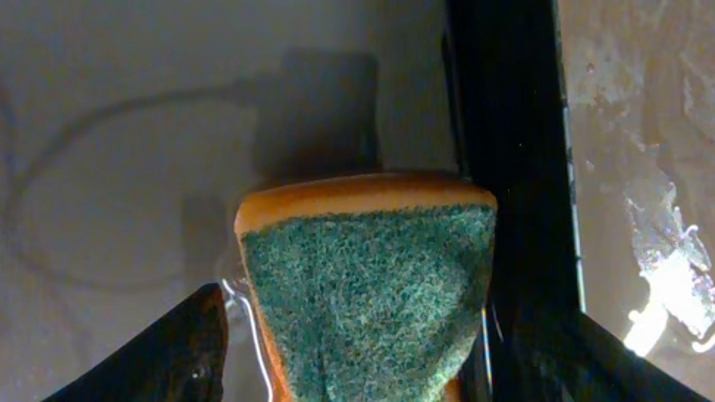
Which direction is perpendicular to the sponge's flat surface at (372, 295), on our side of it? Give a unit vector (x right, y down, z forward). (0.04, 0.25, -0.97)
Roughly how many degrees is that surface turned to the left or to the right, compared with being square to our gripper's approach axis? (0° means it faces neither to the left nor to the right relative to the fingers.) To the right by 5°.
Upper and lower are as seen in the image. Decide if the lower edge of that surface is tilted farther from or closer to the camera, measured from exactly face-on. Farther from the camera.
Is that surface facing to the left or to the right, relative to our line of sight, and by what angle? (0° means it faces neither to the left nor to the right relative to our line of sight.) To the right by 5°.
